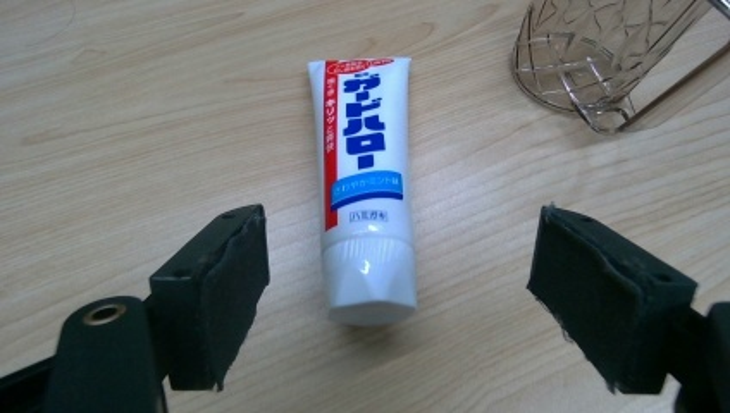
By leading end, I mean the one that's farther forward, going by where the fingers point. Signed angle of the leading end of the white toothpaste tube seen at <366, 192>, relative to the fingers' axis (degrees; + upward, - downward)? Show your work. Ends: upper <354, 59>; lower <378, 323>
Axis, lower to upper (right, down, forward): [-0.07, -0.84, 0.54]
Fingers: [0.00, -0.30, 0.95]
Result: 40
